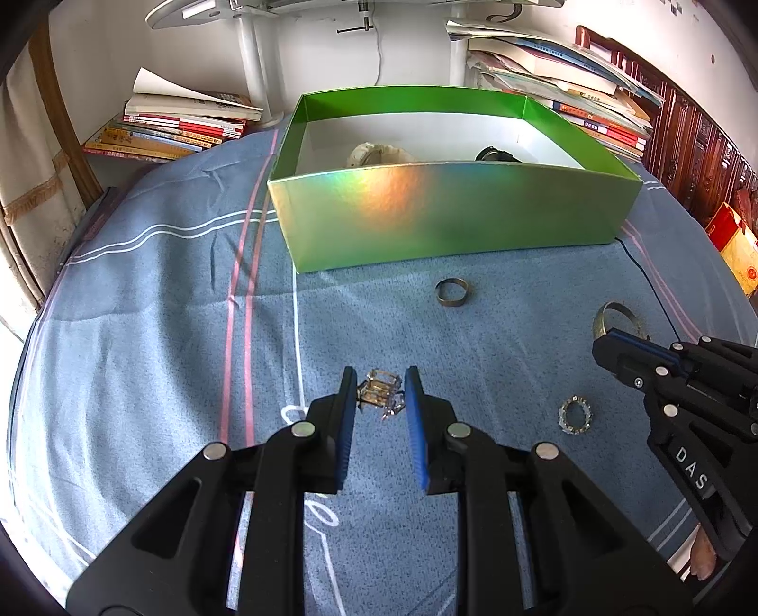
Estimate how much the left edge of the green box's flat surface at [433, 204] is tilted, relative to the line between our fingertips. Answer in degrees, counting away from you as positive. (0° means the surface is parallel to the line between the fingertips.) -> -7
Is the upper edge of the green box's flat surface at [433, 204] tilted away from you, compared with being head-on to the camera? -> No.
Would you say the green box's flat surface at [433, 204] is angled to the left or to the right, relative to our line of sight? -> Right.
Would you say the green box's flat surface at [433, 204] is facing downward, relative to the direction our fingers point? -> Yes.
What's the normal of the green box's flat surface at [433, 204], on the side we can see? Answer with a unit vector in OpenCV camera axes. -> [0.13, 0.82, -0.56]
